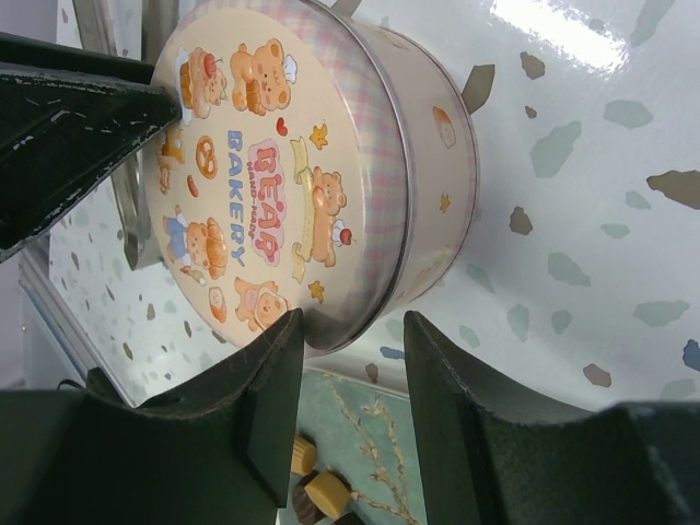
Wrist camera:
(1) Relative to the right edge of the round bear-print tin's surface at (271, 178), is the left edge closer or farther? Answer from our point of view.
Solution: Farther.
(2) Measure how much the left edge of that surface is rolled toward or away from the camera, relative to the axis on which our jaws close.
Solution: 37° away.
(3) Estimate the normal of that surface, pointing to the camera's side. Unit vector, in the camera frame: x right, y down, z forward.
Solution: x=-0.61, y=0.22, z=-0.76
